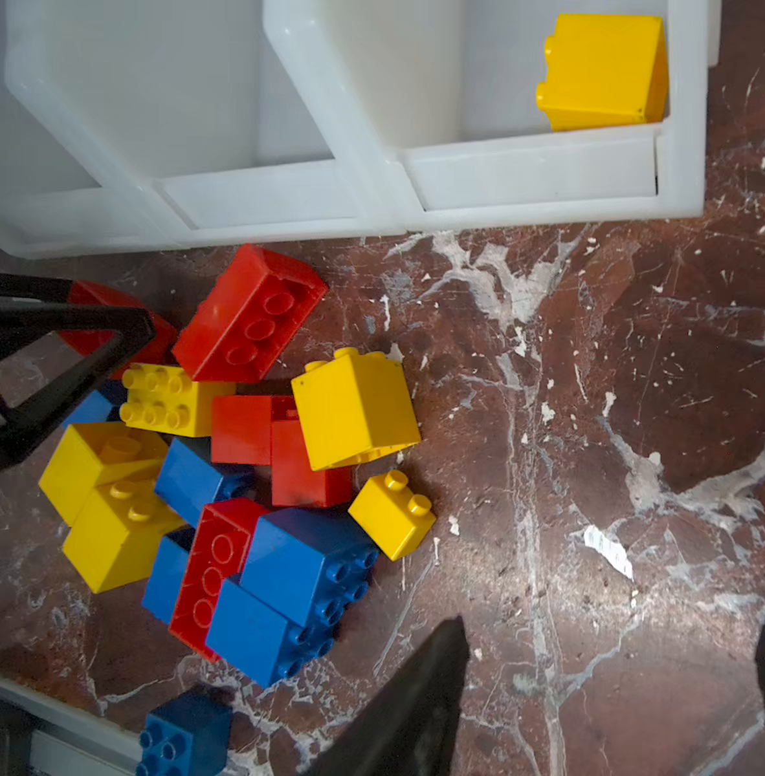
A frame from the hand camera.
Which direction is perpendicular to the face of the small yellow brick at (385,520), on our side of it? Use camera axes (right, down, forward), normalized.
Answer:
[-0.66, -0.01, -0.75]
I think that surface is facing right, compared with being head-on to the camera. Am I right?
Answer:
nope
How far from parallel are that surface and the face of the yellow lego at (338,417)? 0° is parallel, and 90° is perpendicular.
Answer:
0 degrees
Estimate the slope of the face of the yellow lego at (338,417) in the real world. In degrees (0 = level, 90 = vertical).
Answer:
0 degrees
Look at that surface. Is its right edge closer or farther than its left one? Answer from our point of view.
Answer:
closer
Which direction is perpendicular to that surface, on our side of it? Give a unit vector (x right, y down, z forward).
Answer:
[-0.66, -0.01, -0.75]
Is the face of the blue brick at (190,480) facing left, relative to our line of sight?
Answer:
yep
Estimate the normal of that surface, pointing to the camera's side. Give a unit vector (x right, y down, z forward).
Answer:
[-0.65, -0.01, -0.76]
